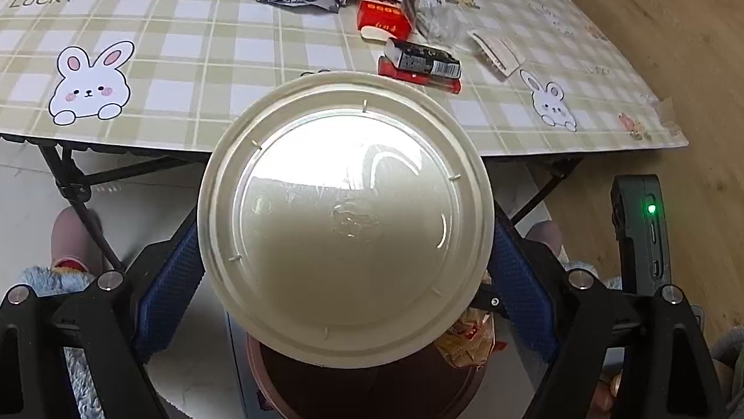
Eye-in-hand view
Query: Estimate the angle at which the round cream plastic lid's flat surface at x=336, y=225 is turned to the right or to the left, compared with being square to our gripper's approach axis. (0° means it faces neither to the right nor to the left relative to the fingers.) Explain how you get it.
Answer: Normal (right, down, forward): [0.07, -0.10, -0.99]
Fingers: [-0.08, -0.52, 0.85]
Result: To the left by 1°.
